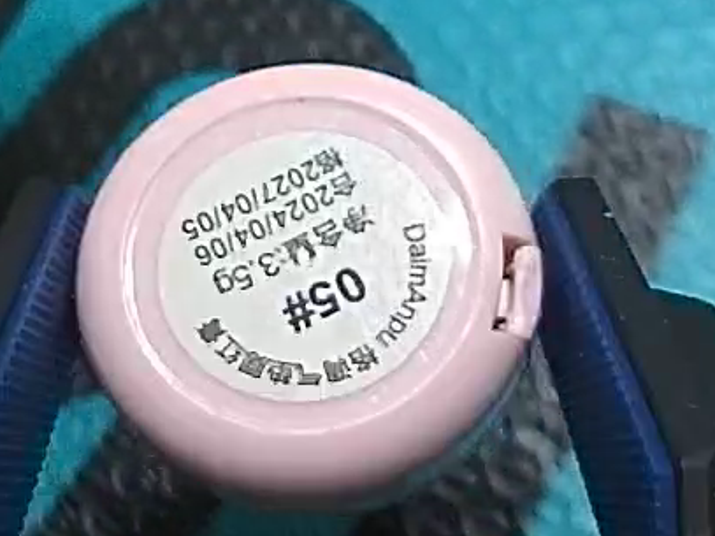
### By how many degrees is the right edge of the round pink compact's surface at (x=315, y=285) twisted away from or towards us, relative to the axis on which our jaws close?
Towards by 6°

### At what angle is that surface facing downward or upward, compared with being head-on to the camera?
Up by 18°

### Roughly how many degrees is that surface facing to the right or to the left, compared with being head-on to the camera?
Left by 6°

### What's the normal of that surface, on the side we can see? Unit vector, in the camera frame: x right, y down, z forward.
[-0.06, -0.33, -0.94]

